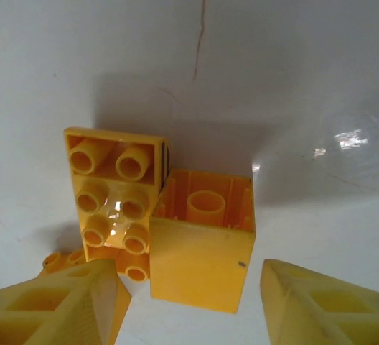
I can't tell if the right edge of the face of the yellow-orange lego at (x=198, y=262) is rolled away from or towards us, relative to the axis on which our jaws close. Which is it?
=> Towards.
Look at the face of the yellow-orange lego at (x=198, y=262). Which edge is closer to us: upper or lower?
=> Upper.
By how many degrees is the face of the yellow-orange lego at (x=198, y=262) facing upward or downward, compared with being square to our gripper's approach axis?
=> 4° down.
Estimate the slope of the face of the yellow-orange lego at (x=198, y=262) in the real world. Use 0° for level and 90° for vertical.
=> 1°.
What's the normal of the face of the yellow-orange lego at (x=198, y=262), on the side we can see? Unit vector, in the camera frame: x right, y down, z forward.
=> x=-0.17, y=0.50, z=-0.85
